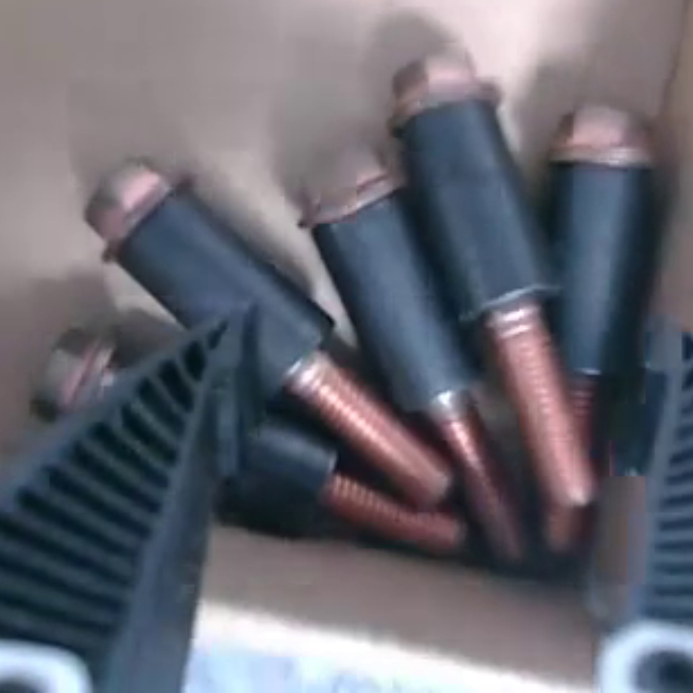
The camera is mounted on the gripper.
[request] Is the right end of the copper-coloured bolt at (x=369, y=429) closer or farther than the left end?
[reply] Farther
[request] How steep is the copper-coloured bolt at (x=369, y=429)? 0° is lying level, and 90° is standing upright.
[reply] 2°
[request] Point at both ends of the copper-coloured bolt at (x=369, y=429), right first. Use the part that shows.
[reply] (x=444, y=496) and (x=297, y=365)
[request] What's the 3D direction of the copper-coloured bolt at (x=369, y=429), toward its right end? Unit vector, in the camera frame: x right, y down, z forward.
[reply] x=0.75, y=0.65, z=0.14
